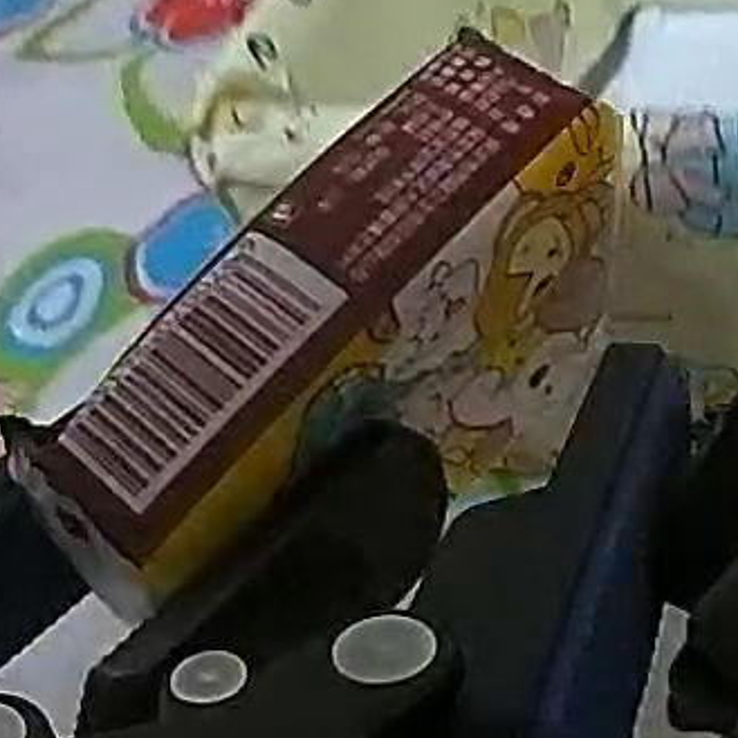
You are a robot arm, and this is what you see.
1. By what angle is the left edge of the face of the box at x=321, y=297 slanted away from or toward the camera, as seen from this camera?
away from the camera by 10°
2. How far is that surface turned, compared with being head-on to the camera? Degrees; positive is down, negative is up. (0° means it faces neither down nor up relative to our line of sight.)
-29
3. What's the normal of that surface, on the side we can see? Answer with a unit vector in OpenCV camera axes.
[-0.14, -0.43, -0.89]
